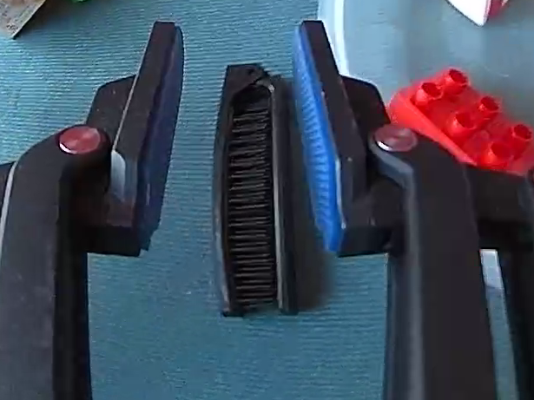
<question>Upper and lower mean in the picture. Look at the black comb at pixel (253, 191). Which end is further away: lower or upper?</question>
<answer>Upper</answer>
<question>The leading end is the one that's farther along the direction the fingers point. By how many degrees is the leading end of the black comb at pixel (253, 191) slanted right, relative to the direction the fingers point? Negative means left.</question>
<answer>0</answer>
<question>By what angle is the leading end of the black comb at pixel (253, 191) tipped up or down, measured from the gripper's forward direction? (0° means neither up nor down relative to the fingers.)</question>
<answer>Up by 26 degrees</answer>
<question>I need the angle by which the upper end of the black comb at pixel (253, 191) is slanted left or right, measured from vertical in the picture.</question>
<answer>Left by 1 degree</answer>
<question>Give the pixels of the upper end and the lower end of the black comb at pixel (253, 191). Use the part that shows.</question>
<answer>(250, 65) and (255, 315)</answer>
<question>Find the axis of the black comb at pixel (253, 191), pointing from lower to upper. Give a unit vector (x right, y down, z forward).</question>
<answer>x=-0.03, y=-0.96, z=0.29</answer>
